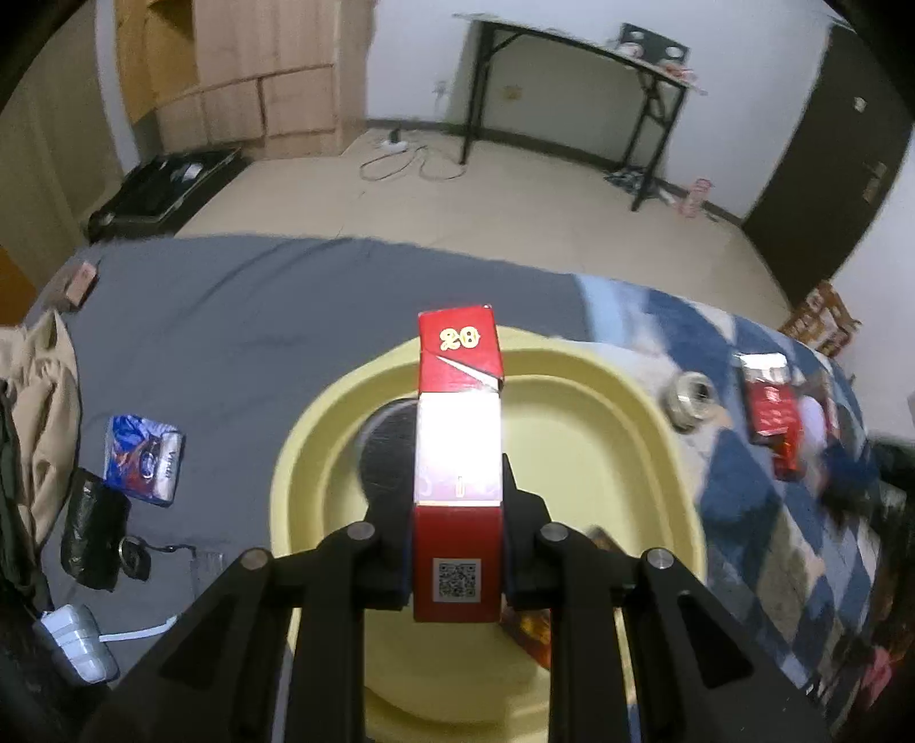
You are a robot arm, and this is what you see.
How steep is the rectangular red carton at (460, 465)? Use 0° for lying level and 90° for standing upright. 9°
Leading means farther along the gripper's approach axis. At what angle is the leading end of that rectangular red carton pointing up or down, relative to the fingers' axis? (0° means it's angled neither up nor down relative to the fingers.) 57° up
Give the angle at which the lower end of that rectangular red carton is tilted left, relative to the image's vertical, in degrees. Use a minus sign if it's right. 0
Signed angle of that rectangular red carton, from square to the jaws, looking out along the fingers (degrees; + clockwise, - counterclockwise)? 1
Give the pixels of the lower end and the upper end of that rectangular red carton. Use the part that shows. (458, 623) and (460, 305)
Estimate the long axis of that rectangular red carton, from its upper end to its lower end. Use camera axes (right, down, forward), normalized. x=0.00, y=0.94, z=-0.34
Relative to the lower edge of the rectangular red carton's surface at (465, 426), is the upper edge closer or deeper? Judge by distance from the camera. deeper
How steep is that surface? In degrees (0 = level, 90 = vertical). 11°
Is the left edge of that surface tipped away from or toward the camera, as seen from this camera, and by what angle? 1° away from the camera
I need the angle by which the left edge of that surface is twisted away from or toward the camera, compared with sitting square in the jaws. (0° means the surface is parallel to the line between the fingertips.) 4° away from the camera
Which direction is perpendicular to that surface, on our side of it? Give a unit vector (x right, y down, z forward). x=-0.04, y=-0.37, z=-0.93
